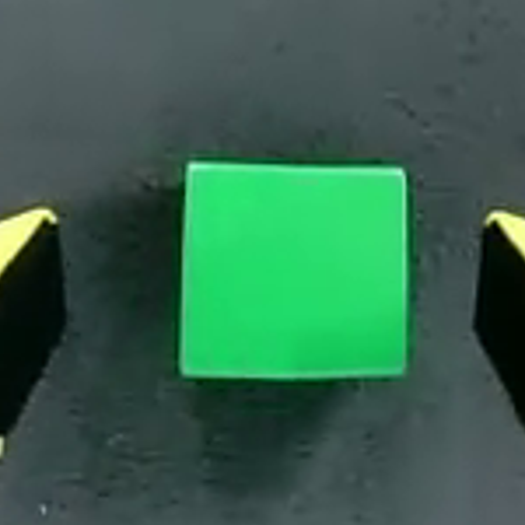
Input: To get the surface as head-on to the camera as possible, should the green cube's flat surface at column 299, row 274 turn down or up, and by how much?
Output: turn it 1° down
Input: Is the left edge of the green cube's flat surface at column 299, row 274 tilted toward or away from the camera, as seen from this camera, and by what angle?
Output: 7° toward the camera
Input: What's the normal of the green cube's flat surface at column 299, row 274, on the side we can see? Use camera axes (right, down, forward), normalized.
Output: (0.07, -0.04, -1.00)
